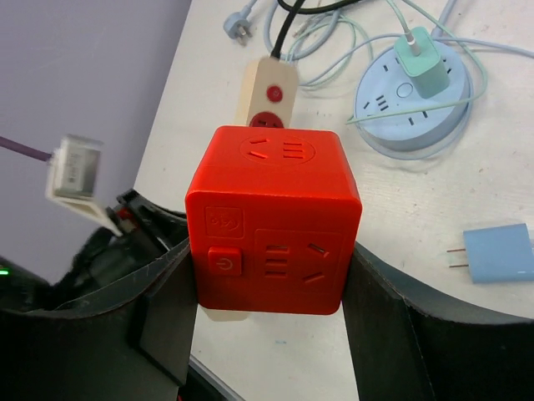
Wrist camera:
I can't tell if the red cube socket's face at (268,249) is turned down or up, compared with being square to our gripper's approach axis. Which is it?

up

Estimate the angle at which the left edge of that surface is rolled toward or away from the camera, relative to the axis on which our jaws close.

away from the camera by 1 deg

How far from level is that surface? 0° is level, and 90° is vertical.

53 deg

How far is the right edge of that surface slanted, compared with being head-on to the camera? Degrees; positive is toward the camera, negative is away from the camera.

3

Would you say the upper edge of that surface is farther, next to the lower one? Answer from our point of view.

no

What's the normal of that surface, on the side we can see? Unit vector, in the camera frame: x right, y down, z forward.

(-0.04, 0.49, -0.87)

